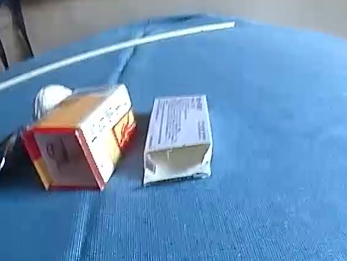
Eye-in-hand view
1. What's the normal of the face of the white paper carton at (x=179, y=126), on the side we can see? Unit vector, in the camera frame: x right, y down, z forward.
(-0.15, -0.89, -0.43)
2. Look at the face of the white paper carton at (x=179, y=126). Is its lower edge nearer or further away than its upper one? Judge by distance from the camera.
nearer
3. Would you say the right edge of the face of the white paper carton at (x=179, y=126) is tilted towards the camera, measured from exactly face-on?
yes
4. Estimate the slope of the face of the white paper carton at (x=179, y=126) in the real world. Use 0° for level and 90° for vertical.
2°
